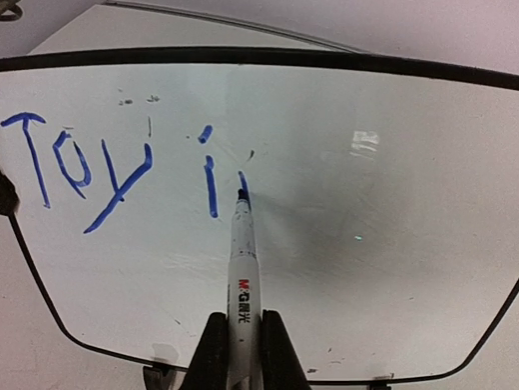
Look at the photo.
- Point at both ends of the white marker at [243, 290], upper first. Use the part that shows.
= [242, 190] and [245, 389]
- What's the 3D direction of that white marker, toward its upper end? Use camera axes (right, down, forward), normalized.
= [-0.05, -0.59, 0.81]
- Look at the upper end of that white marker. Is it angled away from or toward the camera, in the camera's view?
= away from the camera
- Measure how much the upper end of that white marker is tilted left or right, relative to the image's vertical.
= 1° left
